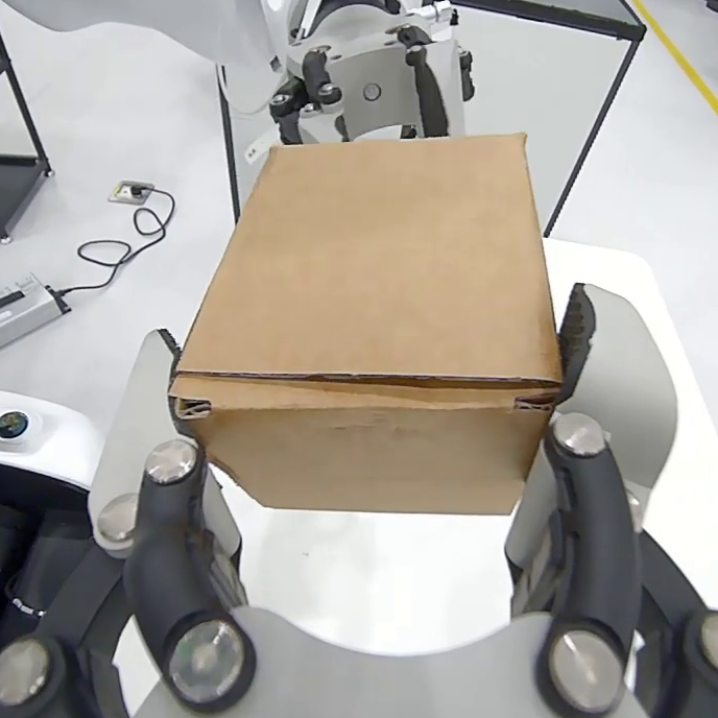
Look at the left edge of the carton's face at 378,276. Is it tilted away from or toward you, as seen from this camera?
away
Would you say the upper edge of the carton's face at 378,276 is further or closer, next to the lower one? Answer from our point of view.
further
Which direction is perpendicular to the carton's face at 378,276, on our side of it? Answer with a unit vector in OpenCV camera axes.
x=-0.14, y=-0.58, z=-0.80
